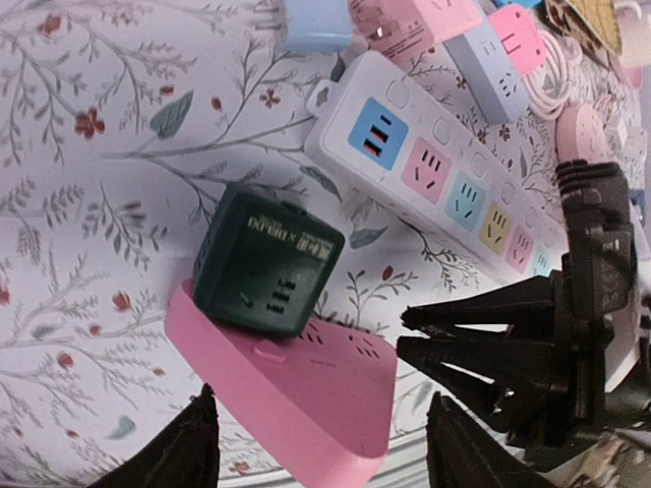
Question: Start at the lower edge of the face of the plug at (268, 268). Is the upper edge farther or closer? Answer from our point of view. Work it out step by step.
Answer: Normal (right, down, forward): (0.35, 0.27, -0.90)
Result: Closer

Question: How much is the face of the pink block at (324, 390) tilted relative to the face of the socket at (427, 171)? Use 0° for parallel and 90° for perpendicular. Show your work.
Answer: Normal (right, down, forward): (0.46, -0.87, -0.15)
Other normal: (0.40, 0.12, -0.91)
Result: 77°

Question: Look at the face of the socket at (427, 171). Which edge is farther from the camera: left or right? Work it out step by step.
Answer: Normal (right, down, forward): (0.40, 0.12, -0.91)
Result: Right

